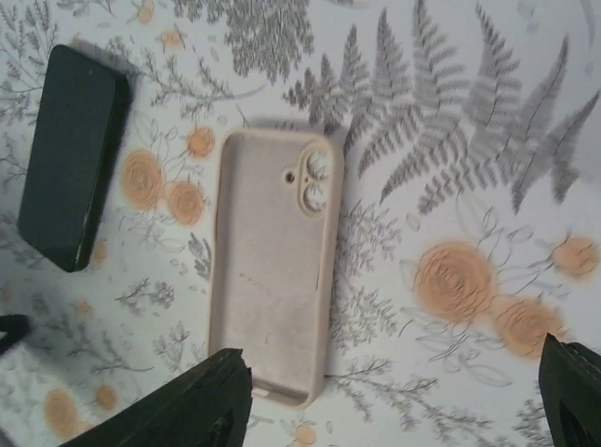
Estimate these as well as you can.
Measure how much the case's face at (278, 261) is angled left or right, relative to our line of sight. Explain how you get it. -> Normal (right, down, forward): (-0.55, 0.05, -0.83)
Result: left by 37°
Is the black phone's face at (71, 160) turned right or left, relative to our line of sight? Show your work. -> Normal (right, down, forward): (-0.54, 0.08, -0.84)
Result: left
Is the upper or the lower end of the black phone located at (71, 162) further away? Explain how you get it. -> Ends: lower (49, 270); upper (92, 54)
Axis, upper to lower (right, down, forward): (-0.30, 0.91, 0.27)
Result: lower
